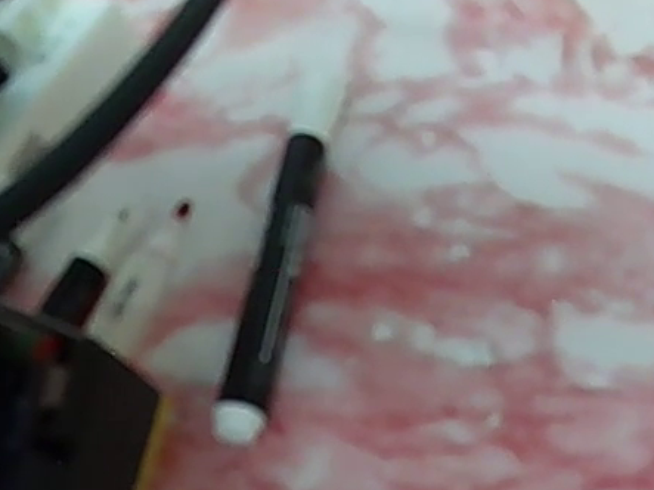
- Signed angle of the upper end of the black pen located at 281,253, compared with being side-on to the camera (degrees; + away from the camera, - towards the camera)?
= 35
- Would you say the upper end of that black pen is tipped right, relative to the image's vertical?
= yes
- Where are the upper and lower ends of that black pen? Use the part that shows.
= 328,65 and 233,445
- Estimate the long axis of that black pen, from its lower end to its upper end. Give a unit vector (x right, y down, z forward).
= x=0.18, y=-0.80, z=0.57
